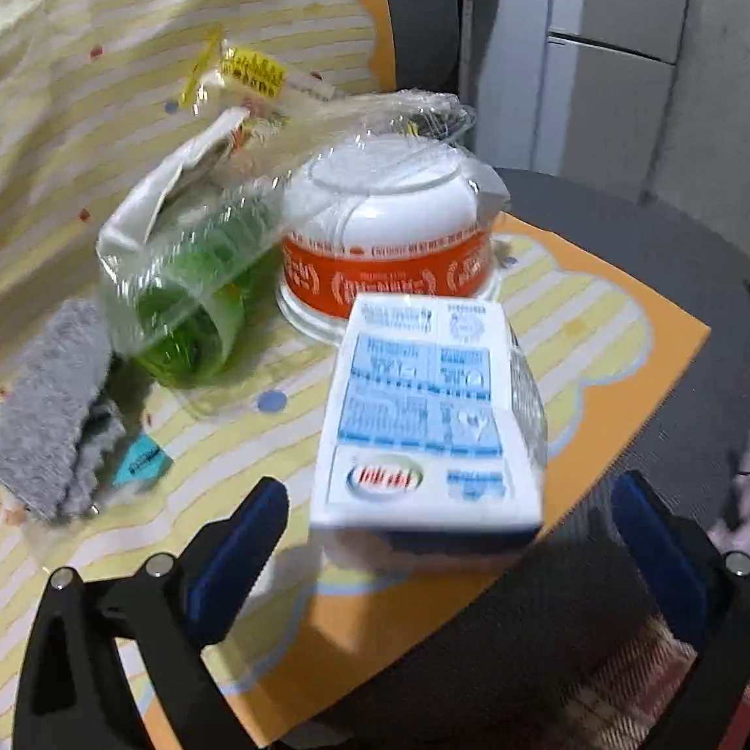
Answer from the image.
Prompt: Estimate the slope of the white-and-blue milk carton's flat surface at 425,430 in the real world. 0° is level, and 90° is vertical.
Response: 6°

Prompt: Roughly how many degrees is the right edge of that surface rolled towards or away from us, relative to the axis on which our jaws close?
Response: 4° away

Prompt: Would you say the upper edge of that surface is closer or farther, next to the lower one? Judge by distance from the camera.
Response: Farther

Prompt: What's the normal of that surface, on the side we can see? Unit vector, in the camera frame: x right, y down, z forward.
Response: x=-0.04, y=-0.72, z=-0.69

